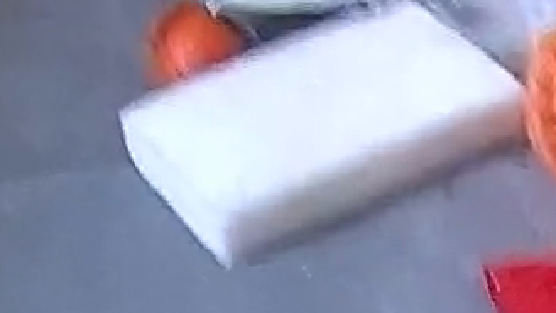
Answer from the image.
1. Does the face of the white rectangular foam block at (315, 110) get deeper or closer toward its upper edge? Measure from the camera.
deeper
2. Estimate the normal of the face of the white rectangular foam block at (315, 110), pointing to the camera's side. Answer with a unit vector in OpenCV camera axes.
x=-0.06, y=-0.68, z=-0.73
